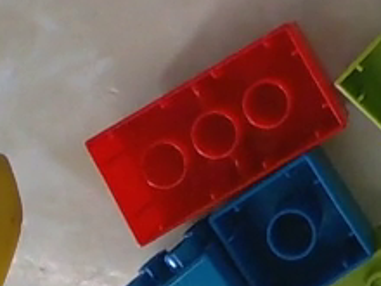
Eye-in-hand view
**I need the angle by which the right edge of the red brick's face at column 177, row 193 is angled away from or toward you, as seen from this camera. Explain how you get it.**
Normal (right, down, forward): [-0.25, 0.12, -0.96]
Result: 16 degrees toward.

